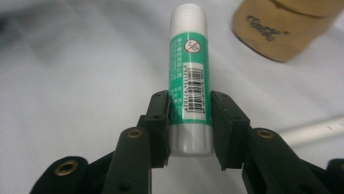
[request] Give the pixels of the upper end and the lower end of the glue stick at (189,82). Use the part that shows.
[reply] (186,4) and (191,156)
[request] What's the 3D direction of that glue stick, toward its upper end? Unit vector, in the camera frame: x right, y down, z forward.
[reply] x=0.01, y=-0.93, z=0.36
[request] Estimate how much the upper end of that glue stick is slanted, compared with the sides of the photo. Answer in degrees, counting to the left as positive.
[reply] 2
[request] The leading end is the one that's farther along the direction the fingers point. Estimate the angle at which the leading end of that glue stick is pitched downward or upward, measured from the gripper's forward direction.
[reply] 51° up.
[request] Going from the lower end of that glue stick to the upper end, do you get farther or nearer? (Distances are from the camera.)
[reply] Farther.
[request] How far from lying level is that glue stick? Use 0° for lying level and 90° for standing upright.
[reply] 4°.
